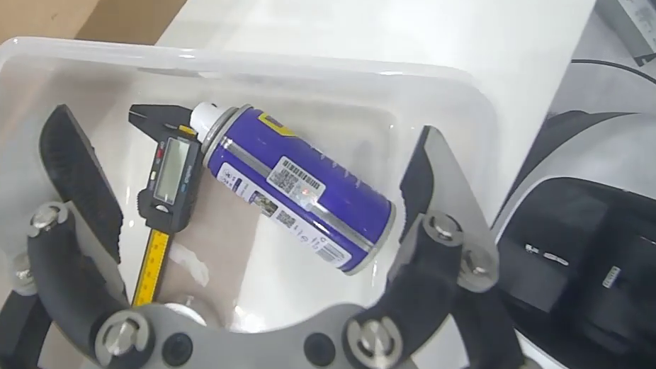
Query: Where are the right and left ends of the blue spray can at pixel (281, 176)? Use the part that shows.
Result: (379, 250) and (193, 108)
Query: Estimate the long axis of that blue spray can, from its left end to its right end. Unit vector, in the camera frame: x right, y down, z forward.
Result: [0.81, 0.59, 0.07]
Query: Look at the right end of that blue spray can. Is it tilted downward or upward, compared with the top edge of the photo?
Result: downward
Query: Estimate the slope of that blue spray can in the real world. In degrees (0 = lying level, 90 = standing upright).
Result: 2°
